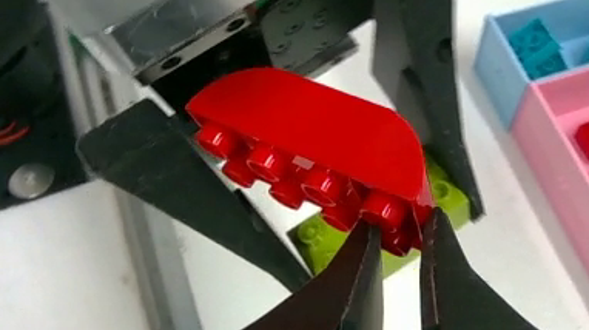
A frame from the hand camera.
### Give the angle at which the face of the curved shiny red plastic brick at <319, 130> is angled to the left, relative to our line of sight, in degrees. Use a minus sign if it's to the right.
9

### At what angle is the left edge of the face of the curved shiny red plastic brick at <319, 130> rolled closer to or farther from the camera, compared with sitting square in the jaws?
Closer by 1°

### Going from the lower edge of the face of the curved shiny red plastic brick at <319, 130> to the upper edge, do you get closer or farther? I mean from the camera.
Farther

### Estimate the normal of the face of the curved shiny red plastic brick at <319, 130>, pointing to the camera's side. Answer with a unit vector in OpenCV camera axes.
(-0.16, -0.59, -0.79)

